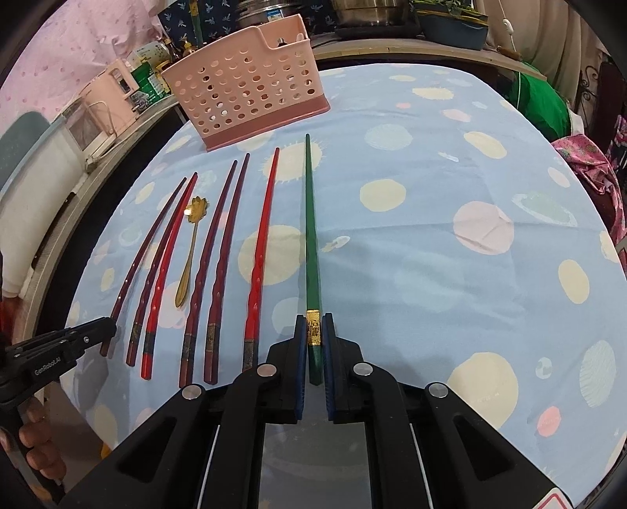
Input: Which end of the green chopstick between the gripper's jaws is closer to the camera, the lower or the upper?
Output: The lower end
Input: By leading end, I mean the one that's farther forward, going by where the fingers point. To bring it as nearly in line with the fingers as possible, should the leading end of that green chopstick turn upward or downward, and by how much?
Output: Turn it downward by 40 deg
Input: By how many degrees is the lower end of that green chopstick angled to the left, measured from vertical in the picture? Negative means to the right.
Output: -2
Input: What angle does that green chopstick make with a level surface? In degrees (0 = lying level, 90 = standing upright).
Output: 4 deg
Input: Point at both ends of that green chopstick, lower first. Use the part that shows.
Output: (316, 385) and (307, 134)
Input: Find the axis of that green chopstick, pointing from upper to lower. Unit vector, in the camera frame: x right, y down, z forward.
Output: x=0.03, y=0.79, z=-0.61
